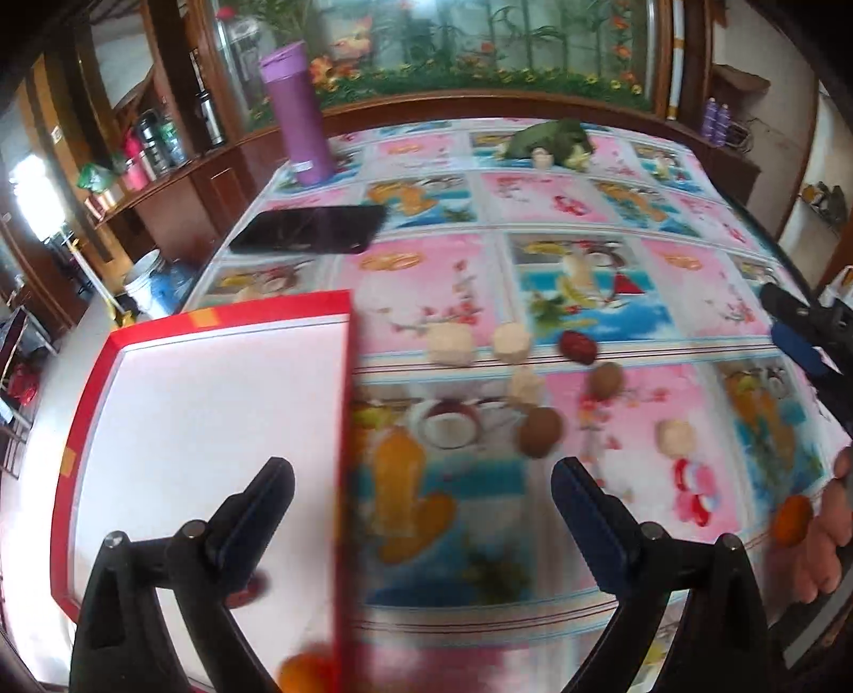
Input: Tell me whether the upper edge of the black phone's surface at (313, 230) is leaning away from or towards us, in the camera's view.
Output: Away from us
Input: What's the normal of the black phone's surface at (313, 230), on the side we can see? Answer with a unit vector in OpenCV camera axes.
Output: [-0.05, -0.58, -0.81]
